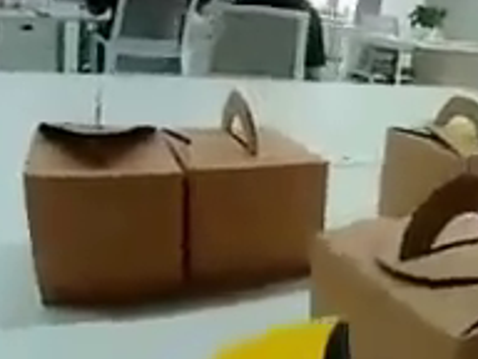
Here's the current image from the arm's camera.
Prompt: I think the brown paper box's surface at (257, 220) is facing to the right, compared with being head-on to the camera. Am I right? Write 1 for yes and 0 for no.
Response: 1

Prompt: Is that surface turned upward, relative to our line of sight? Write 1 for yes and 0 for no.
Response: 0

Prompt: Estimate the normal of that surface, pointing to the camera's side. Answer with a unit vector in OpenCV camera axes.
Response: [0.33, 0.34, -0.88]

